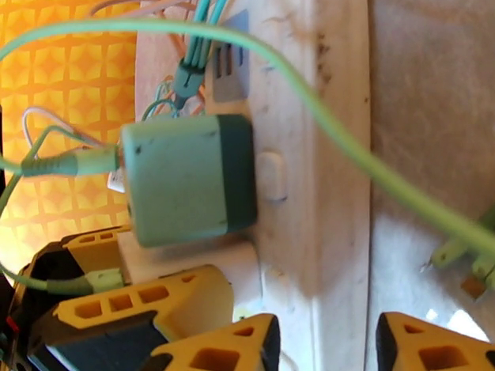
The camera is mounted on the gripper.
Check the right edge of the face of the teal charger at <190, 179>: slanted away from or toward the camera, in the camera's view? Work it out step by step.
Normal (right, down, forward): [0.38, 0.16, -0.91]
Result: Away from the camera
